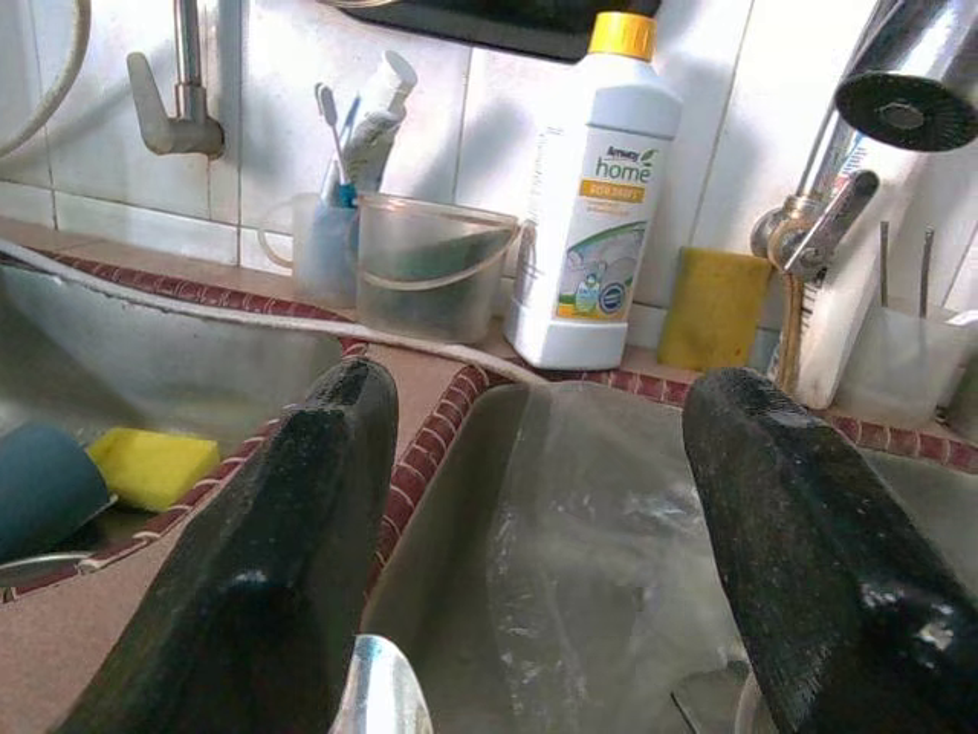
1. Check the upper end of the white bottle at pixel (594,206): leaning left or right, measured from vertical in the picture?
Right.
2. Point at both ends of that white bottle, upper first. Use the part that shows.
(641,16) and (553,370)
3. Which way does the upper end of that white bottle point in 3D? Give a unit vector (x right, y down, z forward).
(0.19, -0.91, -0.35)
